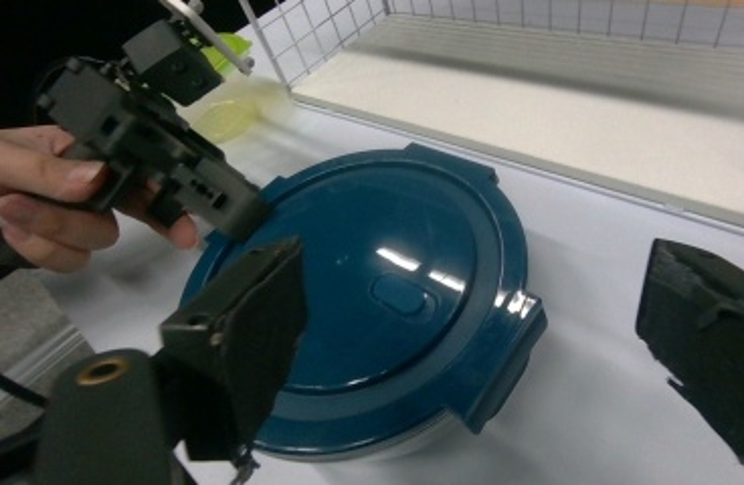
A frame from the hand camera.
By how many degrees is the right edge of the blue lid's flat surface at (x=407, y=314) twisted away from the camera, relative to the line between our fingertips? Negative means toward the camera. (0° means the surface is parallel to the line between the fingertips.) -13
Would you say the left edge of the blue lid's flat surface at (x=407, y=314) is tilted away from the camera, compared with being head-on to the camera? Yes.
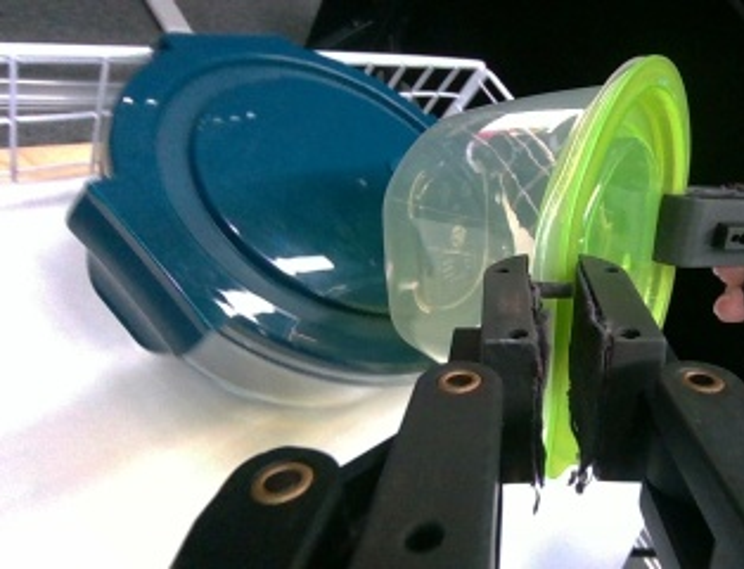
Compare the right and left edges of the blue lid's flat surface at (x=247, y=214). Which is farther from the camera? The right edge.
